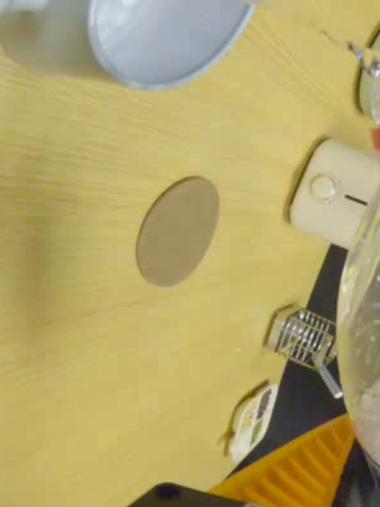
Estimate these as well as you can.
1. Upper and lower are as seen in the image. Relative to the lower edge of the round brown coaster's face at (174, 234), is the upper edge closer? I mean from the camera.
yes
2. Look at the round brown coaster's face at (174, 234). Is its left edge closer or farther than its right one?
closer
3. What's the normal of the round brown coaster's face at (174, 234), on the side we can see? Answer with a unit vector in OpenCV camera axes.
(0.75, 0.40, -0.52)
